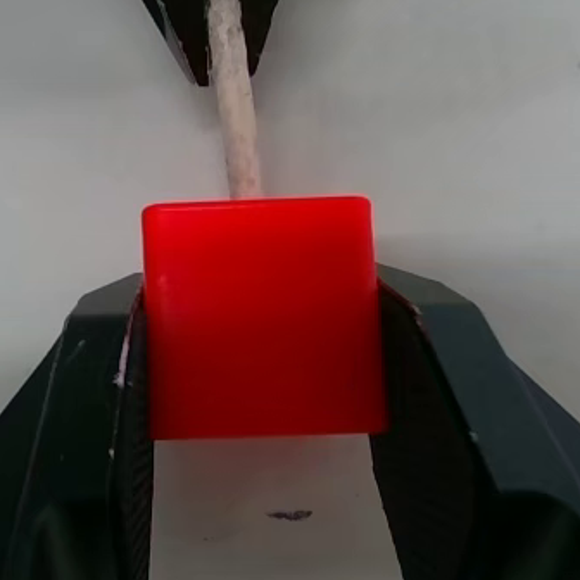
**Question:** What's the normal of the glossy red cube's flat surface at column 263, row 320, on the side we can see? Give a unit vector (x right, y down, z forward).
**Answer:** (0.08, -0.09, -0.99)

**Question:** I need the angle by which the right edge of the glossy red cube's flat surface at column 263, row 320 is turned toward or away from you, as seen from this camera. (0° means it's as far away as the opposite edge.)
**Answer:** 2° away

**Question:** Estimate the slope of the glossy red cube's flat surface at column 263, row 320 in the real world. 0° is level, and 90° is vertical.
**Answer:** 5°

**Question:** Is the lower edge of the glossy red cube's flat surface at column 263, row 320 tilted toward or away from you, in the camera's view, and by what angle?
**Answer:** 3° toward

